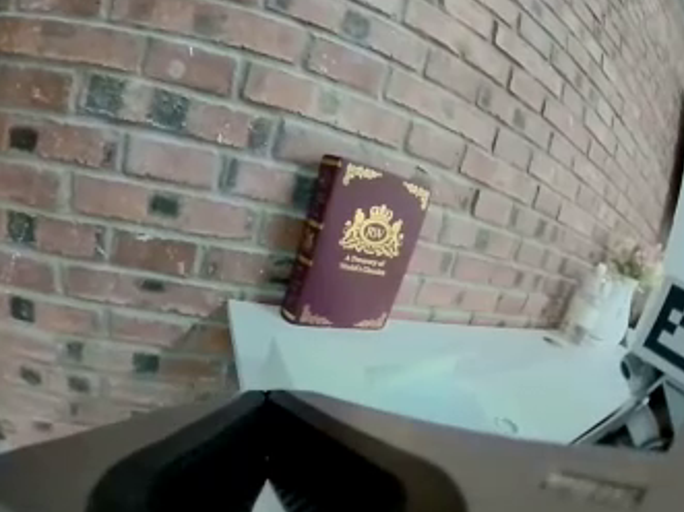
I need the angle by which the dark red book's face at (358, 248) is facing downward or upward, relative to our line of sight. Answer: Down by 21°.
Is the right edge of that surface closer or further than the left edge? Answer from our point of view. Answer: Further.
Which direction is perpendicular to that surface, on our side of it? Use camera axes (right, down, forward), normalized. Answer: [0.48, 0.33, -0.82]
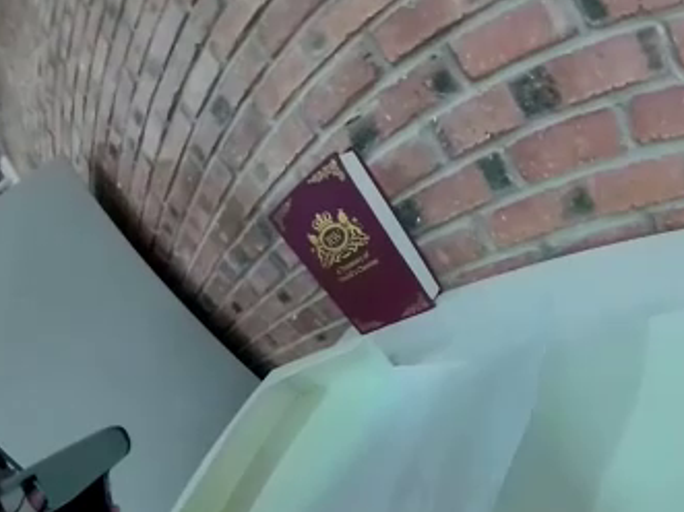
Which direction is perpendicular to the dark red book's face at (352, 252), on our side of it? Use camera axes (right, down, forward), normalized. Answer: [-0.54, 0.45, -0.71]
